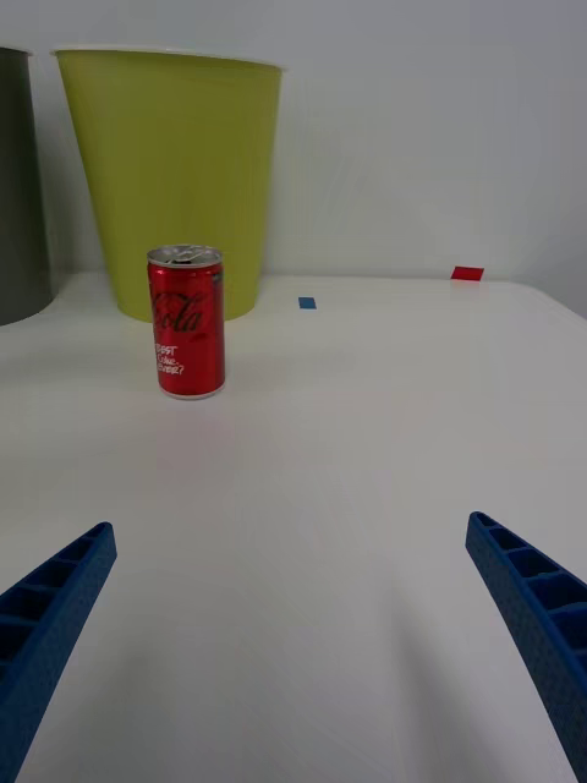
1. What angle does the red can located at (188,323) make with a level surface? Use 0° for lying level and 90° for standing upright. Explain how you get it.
Ends: lower (196,397); upper (181,246)
Axis, upper to lower (right, down, forward): (-0.02, 0.85, 0.53)
Up: (0.06, -0.86, -0.51)
Result: 88 deg
